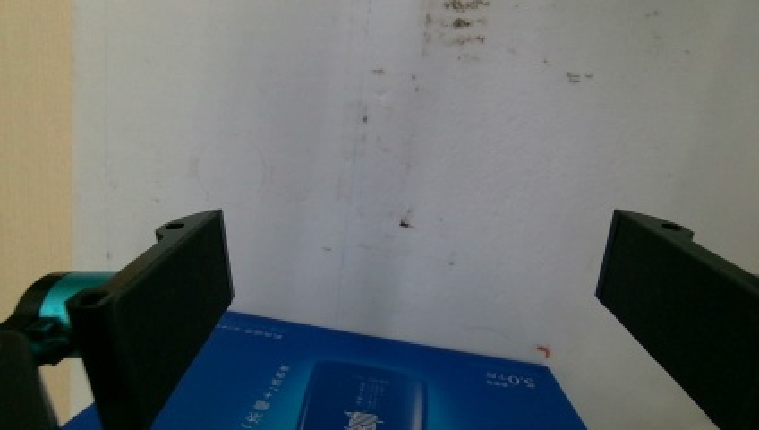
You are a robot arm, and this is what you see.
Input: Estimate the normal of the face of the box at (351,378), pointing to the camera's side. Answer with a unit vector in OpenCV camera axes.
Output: x=0.15, y=-0.98, z=-0.14
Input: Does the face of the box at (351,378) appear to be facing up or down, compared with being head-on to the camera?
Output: Up
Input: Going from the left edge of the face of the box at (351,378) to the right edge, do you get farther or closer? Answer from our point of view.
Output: Farther
